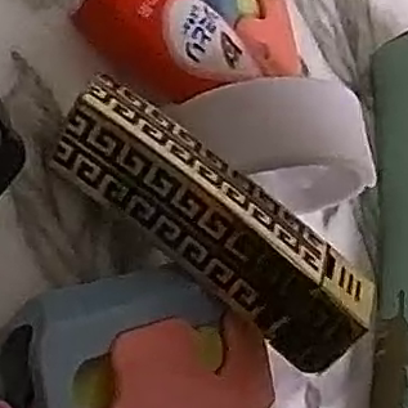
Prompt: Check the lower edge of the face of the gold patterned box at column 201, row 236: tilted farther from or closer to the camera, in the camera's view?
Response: farther

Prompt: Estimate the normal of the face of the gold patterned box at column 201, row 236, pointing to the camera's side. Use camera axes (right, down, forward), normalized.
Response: (-0.24, 0.52, -0.82)

